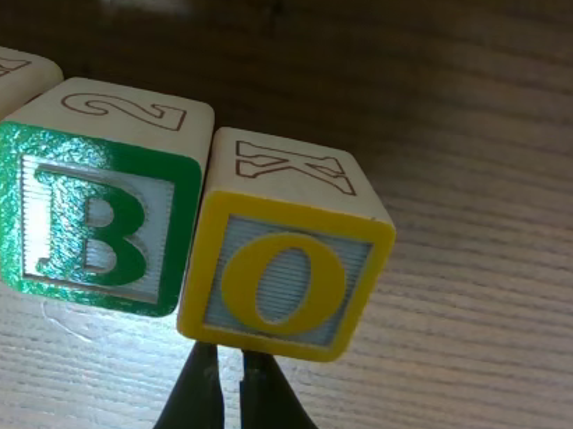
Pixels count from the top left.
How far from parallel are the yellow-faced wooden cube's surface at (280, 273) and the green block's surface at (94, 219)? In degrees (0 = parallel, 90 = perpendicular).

2°

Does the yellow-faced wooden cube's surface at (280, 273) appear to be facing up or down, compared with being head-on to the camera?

down

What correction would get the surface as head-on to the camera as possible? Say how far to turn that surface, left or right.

turn it 6° left

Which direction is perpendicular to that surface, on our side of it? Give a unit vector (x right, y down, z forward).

x=0.10, y=0.45, z=-0.89

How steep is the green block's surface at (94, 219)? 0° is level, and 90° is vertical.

0°

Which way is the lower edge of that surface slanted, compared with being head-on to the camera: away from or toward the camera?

away from the camera

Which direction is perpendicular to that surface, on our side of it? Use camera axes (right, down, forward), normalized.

x=0.08, y=0.46, z=-0.88

